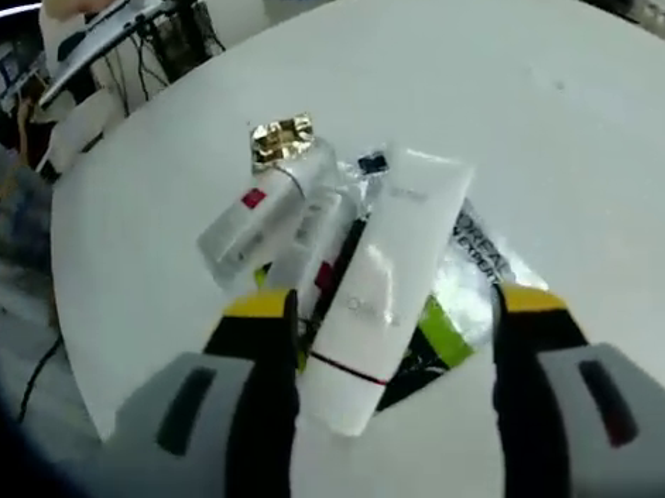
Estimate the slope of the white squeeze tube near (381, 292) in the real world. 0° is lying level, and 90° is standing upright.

3°.

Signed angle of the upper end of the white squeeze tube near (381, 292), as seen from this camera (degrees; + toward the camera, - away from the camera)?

-22

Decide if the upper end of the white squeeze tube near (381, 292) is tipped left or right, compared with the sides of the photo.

Right.

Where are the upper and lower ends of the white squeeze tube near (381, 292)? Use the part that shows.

(434, 152) and (323, 426)

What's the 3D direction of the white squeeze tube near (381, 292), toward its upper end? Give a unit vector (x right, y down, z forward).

x=0.43, y=-0.83, z=0.35

